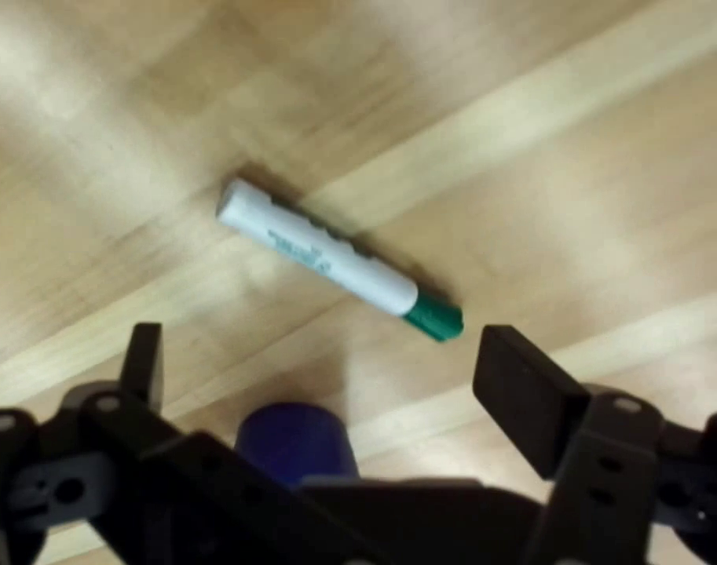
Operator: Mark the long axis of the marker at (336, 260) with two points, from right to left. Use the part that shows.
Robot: (461, 332) and (221, 194)
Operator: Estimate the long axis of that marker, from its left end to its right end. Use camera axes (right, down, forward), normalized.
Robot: x=0.77, y=0.45, z=0.46
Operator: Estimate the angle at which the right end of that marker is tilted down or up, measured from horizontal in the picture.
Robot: down by 30°
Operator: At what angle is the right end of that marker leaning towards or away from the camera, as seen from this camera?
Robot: away by 26°
